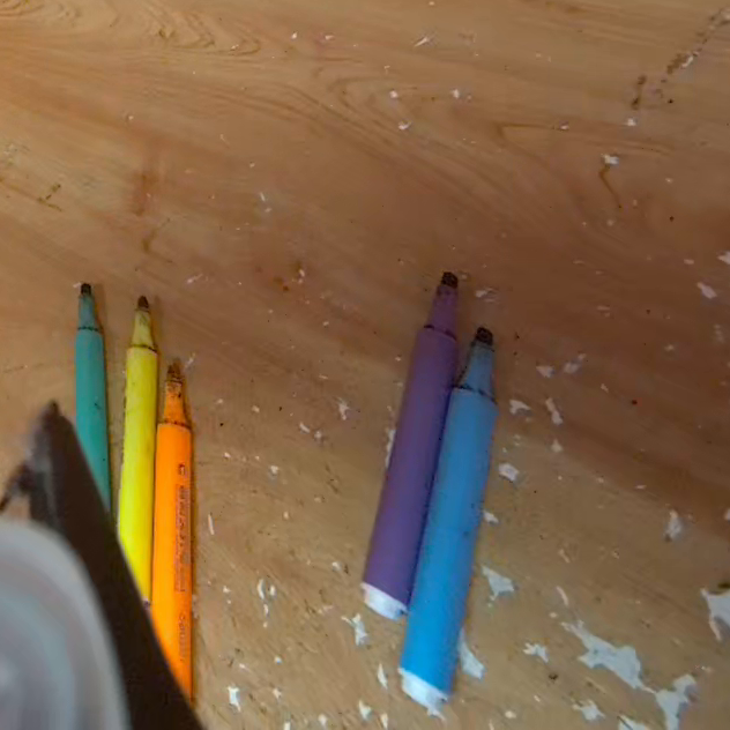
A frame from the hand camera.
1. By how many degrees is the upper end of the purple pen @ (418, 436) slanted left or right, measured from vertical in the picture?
Right by 12 degrees
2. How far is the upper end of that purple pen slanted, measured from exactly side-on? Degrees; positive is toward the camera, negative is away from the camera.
-13
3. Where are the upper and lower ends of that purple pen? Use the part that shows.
(451, 273) and (380, 615)
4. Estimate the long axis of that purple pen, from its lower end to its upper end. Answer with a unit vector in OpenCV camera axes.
[0.30, -0.92, 0.25]
